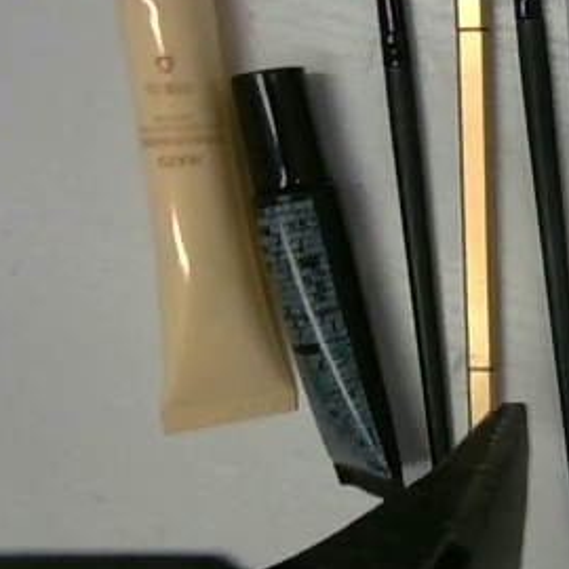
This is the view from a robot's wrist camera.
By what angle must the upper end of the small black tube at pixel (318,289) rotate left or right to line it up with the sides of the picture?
Turn it right by 16°.
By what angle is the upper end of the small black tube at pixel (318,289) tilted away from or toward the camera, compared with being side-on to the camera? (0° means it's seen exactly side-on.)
Toward the camera by 7°.
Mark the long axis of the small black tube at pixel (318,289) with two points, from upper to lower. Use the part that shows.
(258,71) and (377,498)
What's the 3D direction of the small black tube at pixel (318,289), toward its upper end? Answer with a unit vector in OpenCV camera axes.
x=-0.26, y=-0.96, z=-0.10
